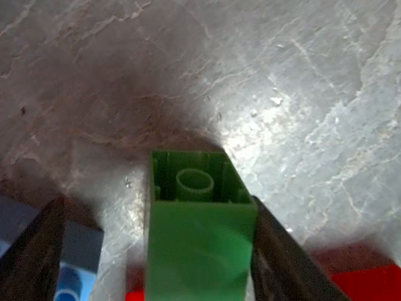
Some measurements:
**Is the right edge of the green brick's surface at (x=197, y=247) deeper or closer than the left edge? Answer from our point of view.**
Deeper

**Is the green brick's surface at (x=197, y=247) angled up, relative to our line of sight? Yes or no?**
No

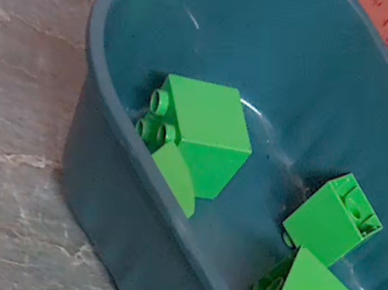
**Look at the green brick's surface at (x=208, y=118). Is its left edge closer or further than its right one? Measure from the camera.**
Closer

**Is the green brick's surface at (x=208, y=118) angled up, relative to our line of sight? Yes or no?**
Yes

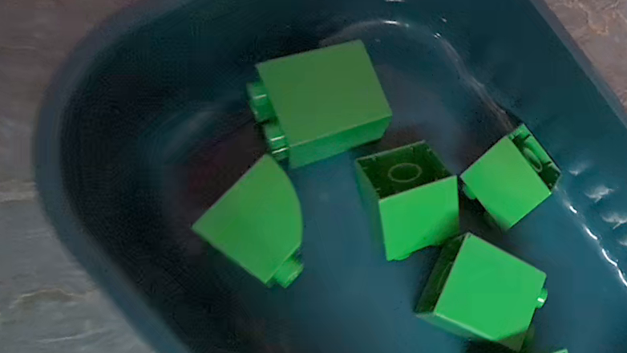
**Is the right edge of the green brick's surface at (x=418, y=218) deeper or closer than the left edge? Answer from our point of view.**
Deeper

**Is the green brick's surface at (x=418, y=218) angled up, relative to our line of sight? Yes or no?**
No

